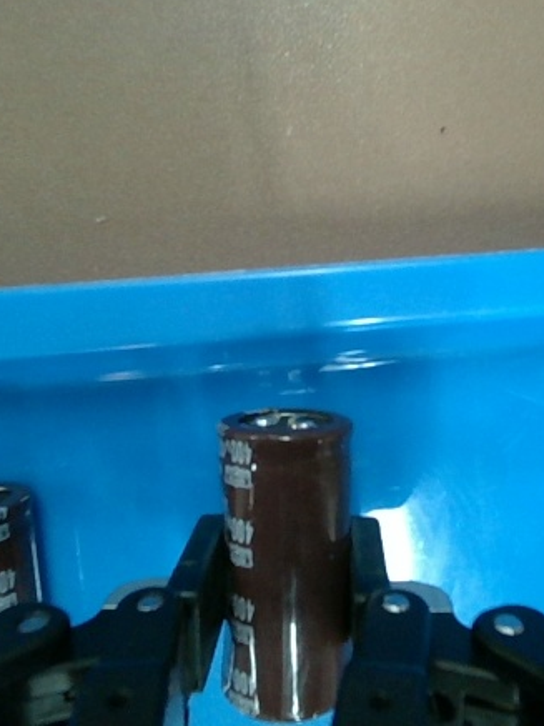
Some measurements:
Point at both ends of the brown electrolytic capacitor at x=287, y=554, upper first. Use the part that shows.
x=285, y=408 and x=290, y=722
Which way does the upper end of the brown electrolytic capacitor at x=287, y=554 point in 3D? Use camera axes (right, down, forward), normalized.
[-0.02, -0.99, -0.10]
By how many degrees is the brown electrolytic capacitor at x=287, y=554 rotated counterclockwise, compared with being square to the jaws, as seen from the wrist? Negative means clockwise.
0
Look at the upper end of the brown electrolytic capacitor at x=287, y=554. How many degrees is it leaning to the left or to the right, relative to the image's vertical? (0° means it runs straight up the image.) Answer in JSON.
{"direction": "left", "degrees": 1}
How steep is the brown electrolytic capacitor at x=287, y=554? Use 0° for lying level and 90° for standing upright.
0 degrees
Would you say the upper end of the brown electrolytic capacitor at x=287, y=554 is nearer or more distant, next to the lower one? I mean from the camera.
nearer
